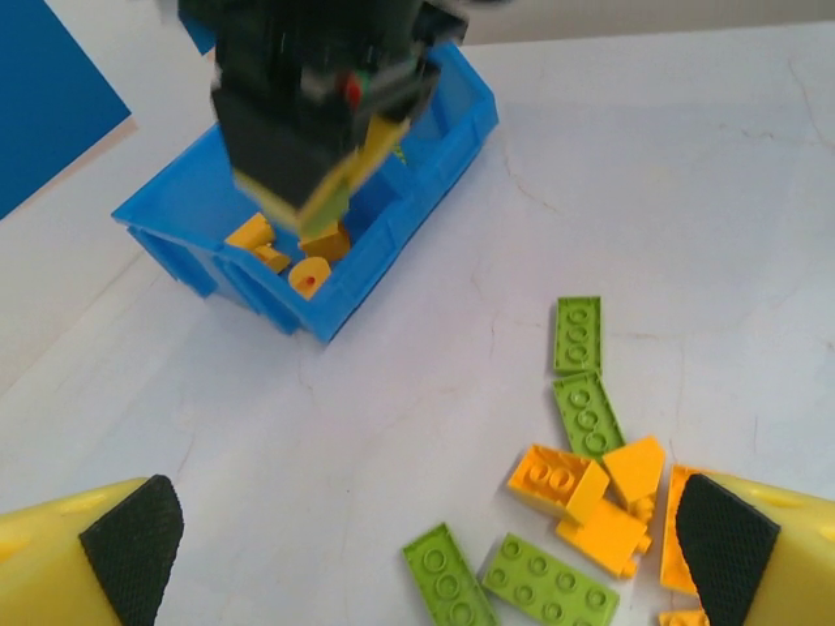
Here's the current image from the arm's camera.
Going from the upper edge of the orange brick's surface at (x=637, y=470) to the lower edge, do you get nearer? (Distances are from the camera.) yes
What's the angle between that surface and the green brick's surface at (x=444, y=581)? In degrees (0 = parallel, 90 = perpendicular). 1 degree
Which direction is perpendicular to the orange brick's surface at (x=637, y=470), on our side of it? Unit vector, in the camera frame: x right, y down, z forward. (-0.29, -0.60, -0.75)
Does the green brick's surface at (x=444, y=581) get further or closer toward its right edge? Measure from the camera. closer
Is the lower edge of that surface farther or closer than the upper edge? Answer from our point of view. closer
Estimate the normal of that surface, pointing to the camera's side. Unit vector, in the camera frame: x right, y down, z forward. (-0.28, -0.61, -0.74)
